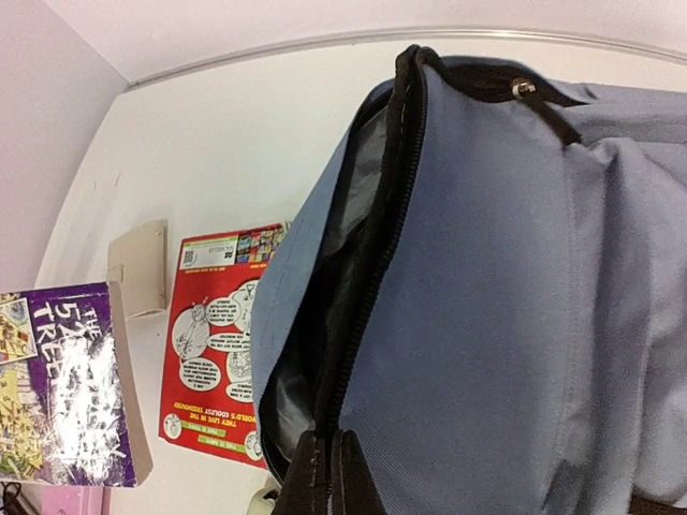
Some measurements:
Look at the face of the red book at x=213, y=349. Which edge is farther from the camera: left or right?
Left.
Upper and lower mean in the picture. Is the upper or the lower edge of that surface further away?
Upper.
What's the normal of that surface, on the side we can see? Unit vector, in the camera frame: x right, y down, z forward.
(-0.35, -0.33, -0.88)
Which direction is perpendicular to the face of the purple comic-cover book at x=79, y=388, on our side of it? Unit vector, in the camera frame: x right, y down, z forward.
(0.24, -0.23, -0.94)
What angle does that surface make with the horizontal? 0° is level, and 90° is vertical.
32°.
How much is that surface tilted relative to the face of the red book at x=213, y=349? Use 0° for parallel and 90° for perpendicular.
35°.
